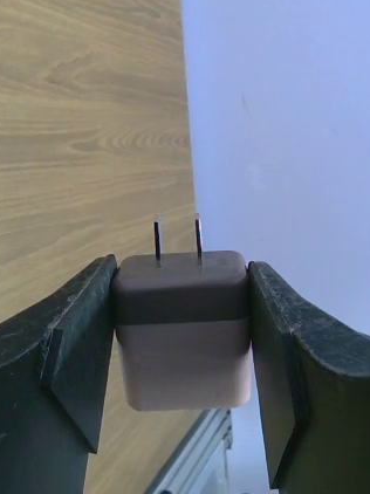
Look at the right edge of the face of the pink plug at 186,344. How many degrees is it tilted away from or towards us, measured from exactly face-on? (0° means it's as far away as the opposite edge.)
0 degrees.
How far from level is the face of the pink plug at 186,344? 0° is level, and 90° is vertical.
68 degrees.
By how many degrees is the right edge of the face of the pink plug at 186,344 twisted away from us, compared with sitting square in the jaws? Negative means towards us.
1
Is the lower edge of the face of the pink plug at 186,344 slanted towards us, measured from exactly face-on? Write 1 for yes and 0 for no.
0
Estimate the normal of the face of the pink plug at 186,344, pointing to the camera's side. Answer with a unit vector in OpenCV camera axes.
(-0.01, 0.41, -0.91)
